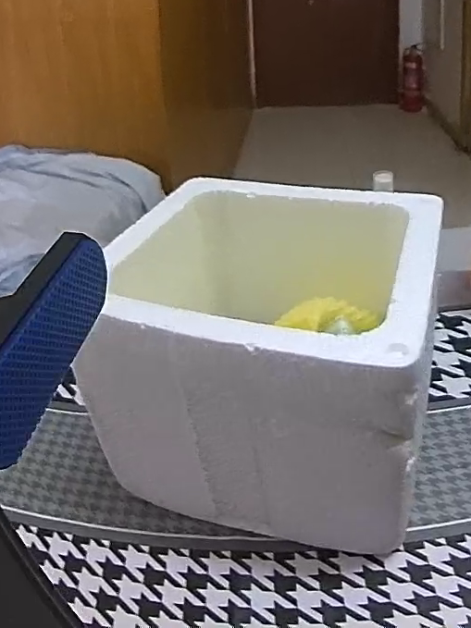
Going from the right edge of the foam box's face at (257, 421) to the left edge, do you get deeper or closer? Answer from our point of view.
deeper
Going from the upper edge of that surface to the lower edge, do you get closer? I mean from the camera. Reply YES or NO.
NO
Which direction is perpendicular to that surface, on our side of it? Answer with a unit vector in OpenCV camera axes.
(-0.38, 0.56, -0.74)
